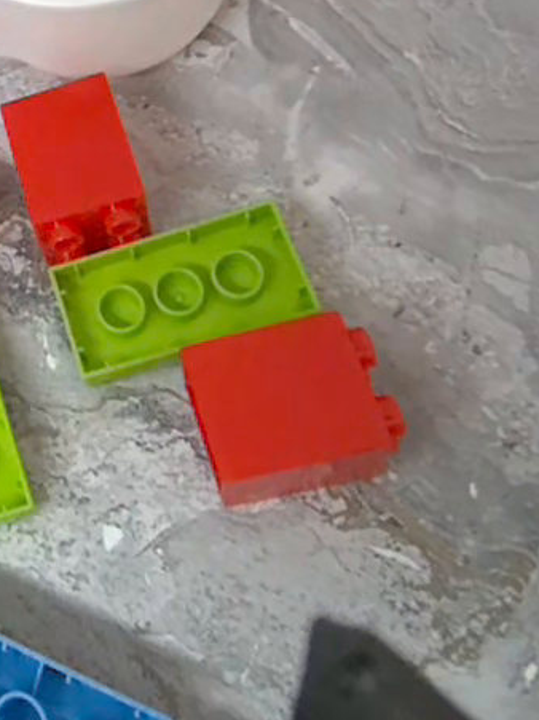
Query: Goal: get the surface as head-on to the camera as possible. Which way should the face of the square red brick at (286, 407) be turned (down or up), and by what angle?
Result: turn it 13° down
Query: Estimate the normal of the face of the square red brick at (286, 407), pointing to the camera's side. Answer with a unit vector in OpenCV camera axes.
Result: (0.04, -0.27, -0.96)
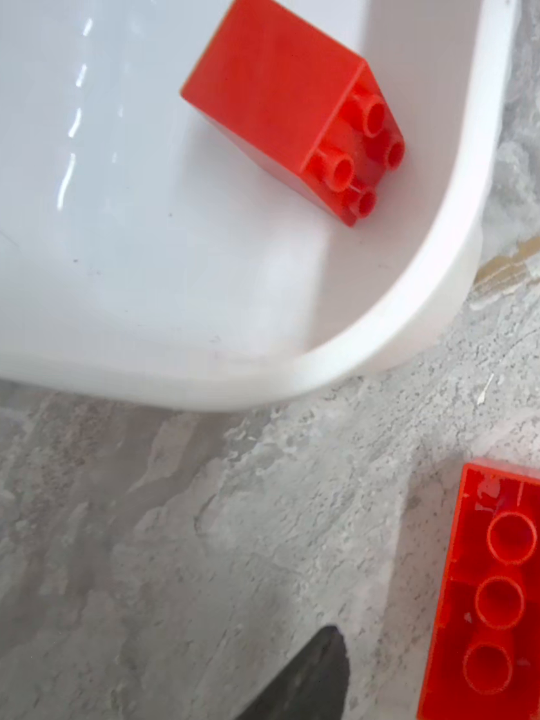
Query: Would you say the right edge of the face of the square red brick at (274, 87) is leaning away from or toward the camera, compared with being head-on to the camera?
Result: toward
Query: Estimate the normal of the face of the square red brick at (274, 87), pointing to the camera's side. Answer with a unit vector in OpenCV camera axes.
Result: (-0.53, -0.07, -0.84)
